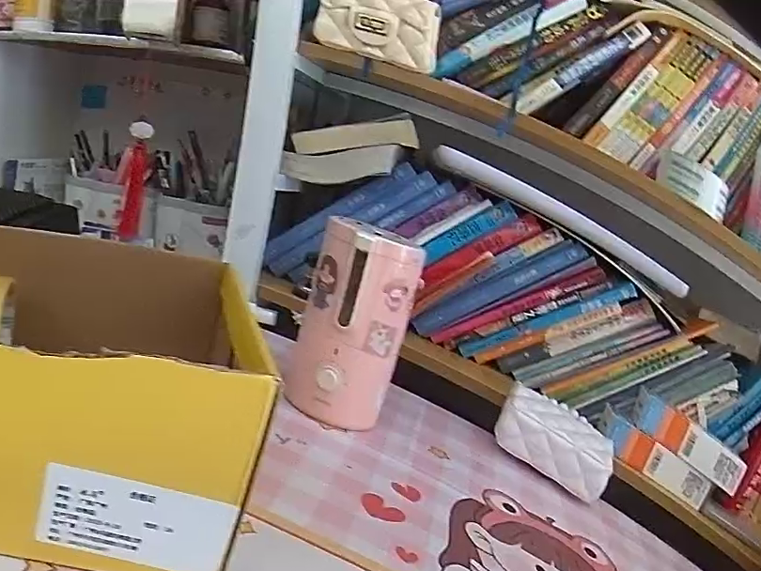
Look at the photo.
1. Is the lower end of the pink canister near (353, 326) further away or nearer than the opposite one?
further away
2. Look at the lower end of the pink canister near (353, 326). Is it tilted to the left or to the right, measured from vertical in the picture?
left
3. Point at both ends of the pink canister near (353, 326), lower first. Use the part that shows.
(323, 424) and (378, 229)
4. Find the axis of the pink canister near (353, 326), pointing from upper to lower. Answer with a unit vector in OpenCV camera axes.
x=-0.31, y=0.94, z=0.16
